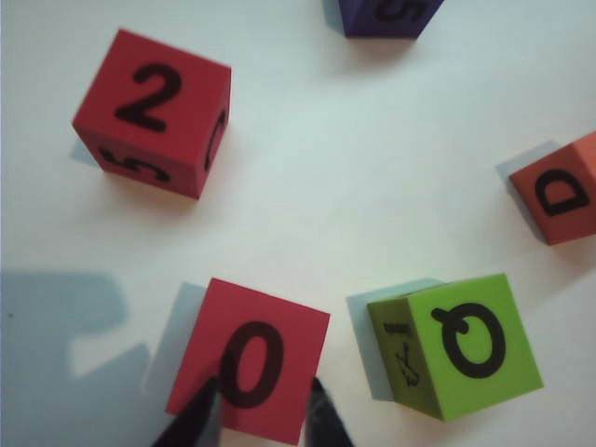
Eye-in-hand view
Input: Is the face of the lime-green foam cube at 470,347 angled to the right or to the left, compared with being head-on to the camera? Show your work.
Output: Normal (right, down, forward): (0.19, -0.25, -0.95)
Result: To the right
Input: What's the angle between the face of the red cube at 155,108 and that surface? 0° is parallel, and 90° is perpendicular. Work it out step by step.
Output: Normal (right, down, forward): (0.20, -0.25, -0.95)
Other normal: (0.19, -0.25, -0.95)
Result: 1 degree
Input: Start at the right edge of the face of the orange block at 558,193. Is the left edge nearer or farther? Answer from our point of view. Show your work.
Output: Normal (right, down, forward): (-0.88, 0.38, -0.27)
Result: Farther
